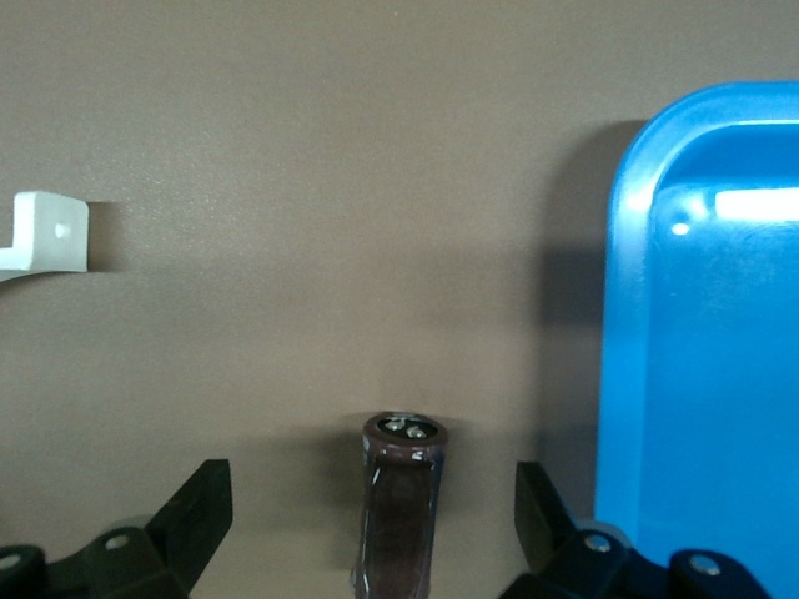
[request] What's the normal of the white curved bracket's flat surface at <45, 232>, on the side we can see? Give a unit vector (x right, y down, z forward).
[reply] [1.00, 0.06, -0.07]
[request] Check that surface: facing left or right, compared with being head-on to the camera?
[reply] right
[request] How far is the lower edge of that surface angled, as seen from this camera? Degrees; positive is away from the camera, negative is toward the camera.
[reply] 2
